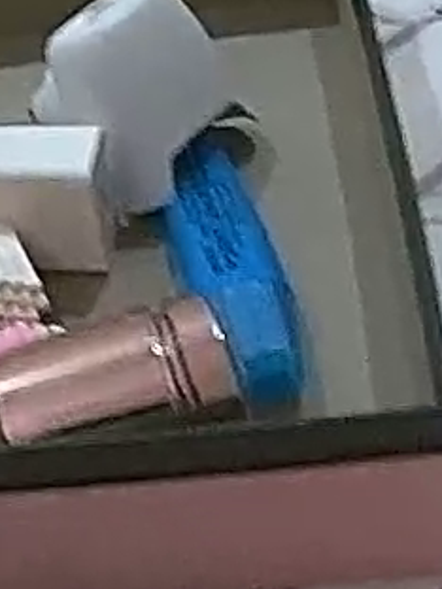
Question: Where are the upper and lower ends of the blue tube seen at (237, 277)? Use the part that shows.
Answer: (185, 140) and (288, 415)

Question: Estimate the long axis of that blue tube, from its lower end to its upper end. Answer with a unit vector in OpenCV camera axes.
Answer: (-0.24, -0.67, 0.70)

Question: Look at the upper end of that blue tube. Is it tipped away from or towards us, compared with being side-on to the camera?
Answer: Away from us

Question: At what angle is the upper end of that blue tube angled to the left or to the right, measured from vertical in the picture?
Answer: 21 degrees to the left

